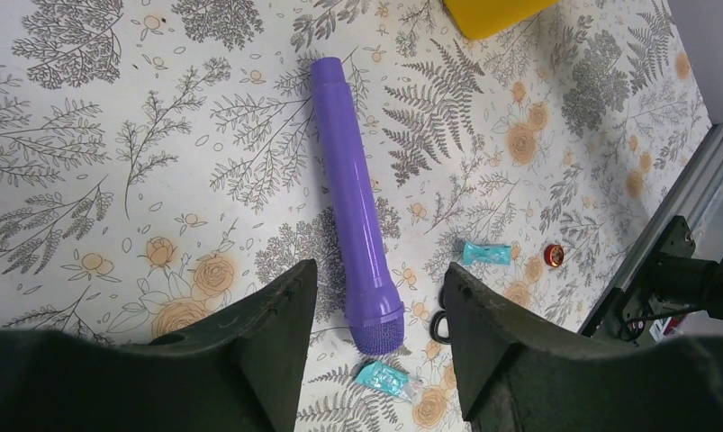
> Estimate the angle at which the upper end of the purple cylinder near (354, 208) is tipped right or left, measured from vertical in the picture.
11° left.
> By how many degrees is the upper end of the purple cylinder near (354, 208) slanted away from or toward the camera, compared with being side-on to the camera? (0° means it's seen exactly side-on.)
0°.
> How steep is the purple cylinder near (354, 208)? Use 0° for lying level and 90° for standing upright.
4°.
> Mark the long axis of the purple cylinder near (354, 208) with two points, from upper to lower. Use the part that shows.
(324, 57) and (382, 354)
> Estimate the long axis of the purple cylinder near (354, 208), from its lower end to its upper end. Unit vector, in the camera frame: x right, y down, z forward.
x=-0.19, y=-0.98, z=-0.02
